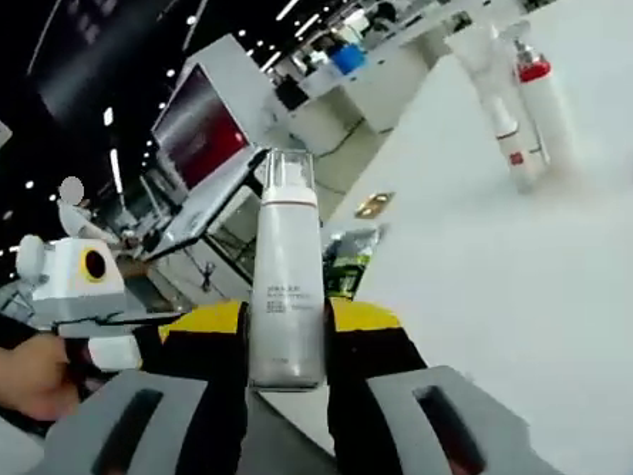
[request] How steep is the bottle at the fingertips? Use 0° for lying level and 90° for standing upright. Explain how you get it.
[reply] Ends: upper (291, 150); lower (285, 390)
Axis, lower to upper (right, down, forward): (-0.03, -0.86, 0.52)
Up: (-0.59, -0.69, -0.41)
Result: 23 degrees.
